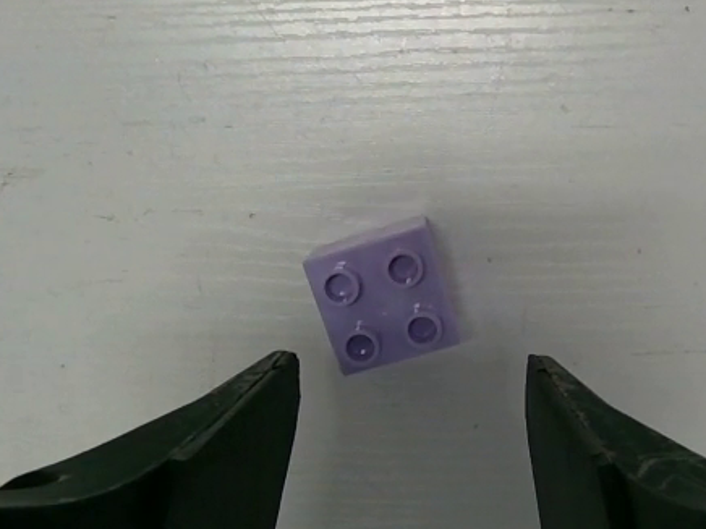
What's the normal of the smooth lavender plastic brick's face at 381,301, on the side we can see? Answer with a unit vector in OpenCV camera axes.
(-0.13, 0.17, -0.98)

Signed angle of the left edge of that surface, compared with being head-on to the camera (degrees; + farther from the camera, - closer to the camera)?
5

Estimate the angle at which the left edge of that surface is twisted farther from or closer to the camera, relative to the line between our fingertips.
0°

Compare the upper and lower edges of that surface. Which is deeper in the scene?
the lower edge

